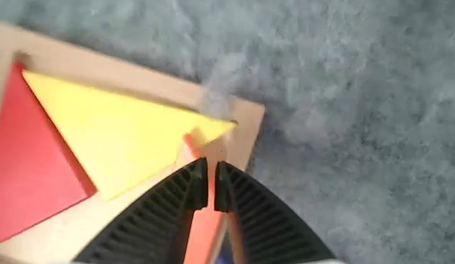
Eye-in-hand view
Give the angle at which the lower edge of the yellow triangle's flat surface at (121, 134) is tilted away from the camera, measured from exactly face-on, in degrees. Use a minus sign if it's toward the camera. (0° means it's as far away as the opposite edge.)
7
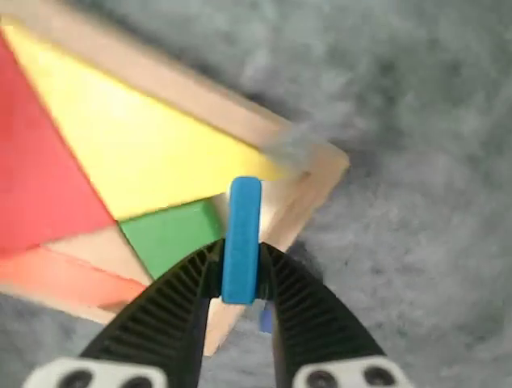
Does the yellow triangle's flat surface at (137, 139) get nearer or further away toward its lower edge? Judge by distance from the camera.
Further away
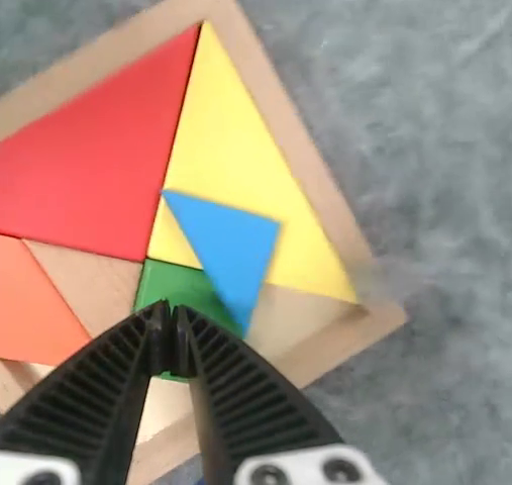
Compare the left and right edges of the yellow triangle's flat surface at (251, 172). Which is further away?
Right
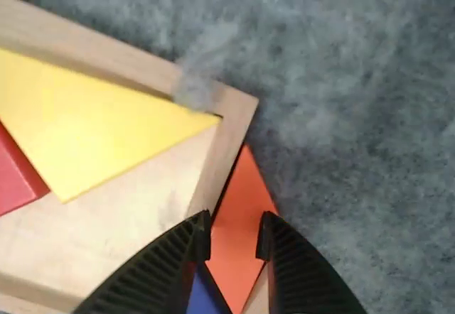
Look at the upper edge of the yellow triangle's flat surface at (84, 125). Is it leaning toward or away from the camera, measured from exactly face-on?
Toward
